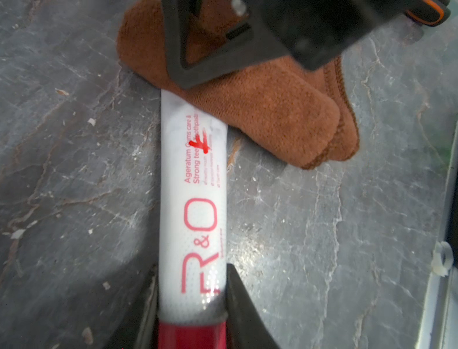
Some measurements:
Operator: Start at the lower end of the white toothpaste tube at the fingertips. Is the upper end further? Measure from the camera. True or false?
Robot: True
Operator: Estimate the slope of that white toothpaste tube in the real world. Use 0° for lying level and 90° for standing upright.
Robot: 8°
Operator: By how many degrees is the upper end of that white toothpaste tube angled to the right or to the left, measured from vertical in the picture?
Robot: 0°
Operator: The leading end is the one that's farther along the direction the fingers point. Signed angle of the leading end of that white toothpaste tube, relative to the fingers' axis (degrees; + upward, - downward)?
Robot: 35
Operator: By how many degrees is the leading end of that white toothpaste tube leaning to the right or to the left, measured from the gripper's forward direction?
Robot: 1° right
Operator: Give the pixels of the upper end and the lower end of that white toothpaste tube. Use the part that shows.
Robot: <193, 89> and <193, 348>
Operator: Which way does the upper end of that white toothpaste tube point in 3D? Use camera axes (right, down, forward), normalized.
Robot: x=-0.08, y=-0.89, z=0.44
